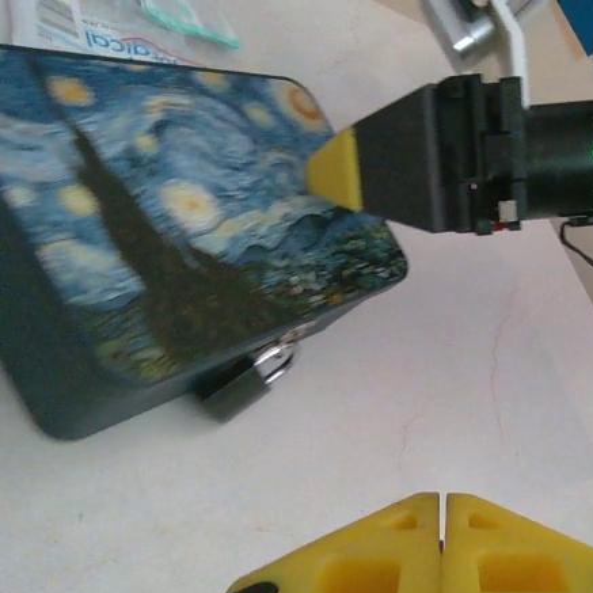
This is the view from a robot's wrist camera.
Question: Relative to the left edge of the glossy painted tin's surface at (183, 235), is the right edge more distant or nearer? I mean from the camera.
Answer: more distant

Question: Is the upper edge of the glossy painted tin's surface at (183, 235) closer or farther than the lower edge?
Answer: farther

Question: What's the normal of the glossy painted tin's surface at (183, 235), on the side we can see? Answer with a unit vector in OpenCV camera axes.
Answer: (0.54, -0.43, -0.72)

